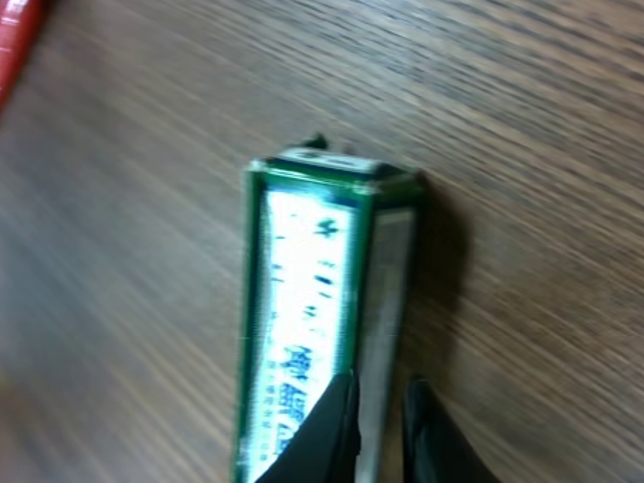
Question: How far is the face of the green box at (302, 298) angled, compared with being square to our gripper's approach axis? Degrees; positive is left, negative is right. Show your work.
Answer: Normal (right, down, forward): x=-0.57, y=0.20, z=-0.80
Fingers: x=0.12, y=-0.44, z=0.89
Result: 28

